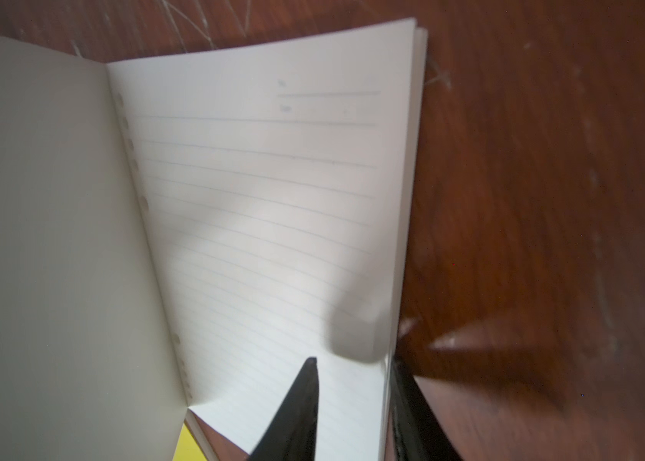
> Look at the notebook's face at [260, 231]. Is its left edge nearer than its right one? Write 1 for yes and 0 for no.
0
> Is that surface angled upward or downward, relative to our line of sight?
Downward.
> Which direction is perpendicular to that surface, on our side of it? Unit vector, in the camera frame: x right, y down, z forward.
x=-0.52, y=0.31, z=-0.79
